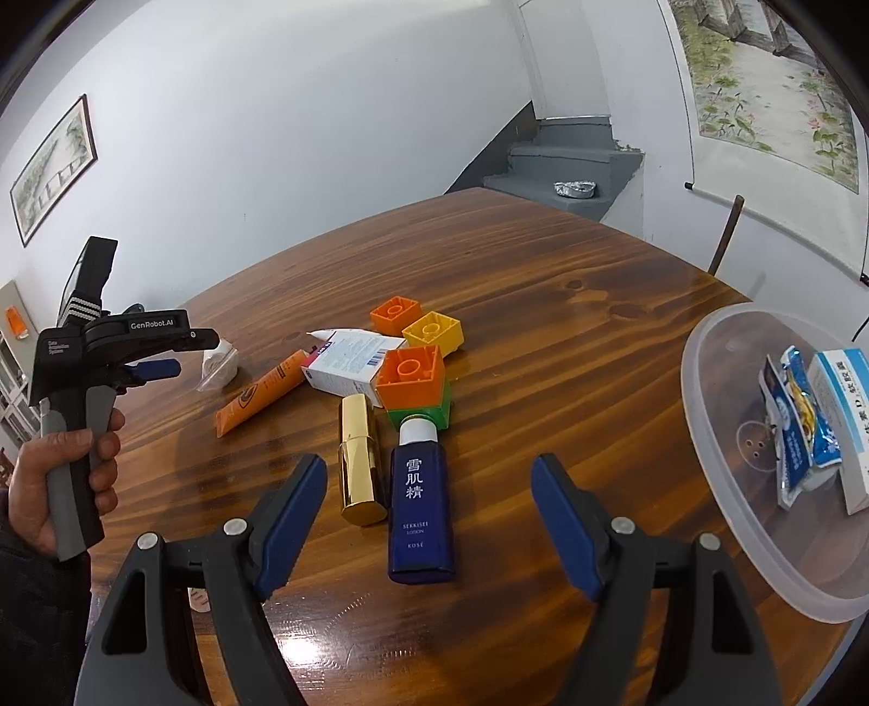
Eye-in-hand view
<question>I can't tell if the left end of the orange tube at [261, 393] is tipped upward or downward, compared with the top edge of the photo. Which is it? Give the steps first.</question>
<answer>Ends: left [213, 430]; right [311, 358]
Result: Downward</answer>
